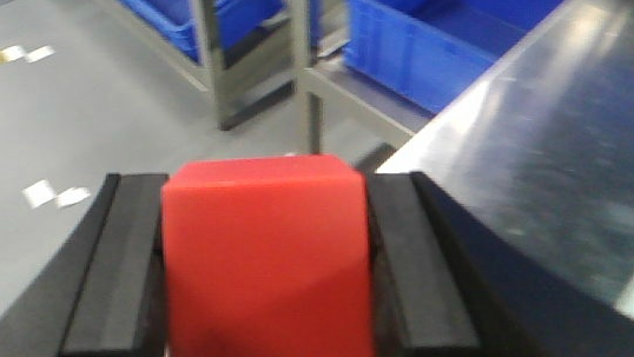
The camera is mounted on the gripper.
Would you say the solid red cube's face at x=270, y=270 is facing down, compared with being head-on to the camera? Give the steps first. Normal (right, down, forward): (0.11, 0.34, -0.93)
Result: Yes.
